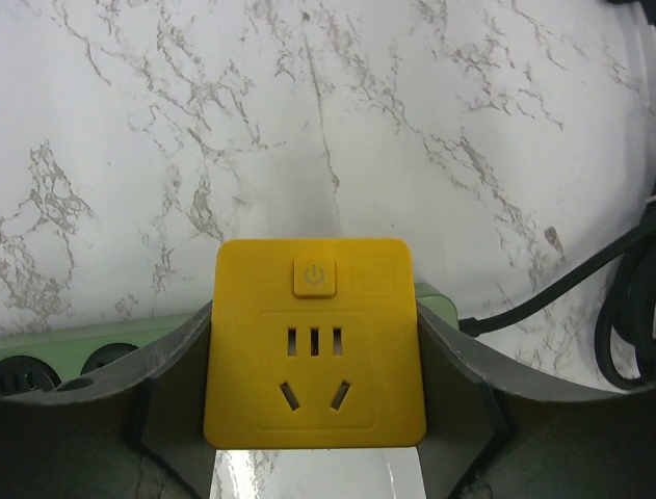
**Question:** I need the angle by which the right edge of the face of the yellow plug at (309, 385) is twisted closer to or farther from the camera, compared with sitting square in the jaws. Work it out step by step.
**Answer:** Normal (right, down, forward): x=0.03, y=-0.35, z=-0.94
Line between the fingertips: x=1.00, y=-0.01, z=0.02
Result: 1° farther.

